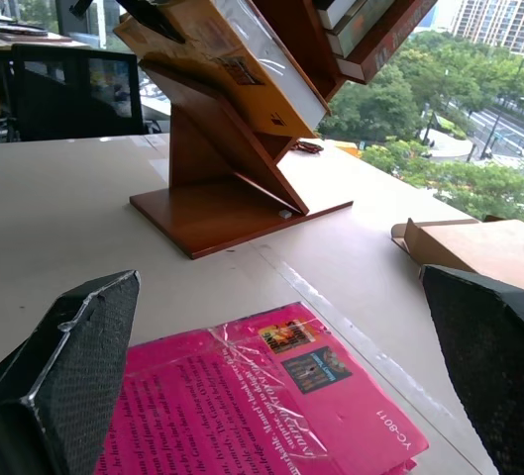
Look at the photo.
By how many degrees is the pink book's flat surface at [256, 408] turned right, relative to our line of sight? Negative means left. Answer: 7
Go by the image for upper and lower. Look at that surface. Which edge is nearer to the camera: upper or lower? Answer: Lower
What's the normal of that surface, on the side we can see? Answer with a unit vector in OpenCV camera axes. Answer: (0.11, -0.86, -0.50)
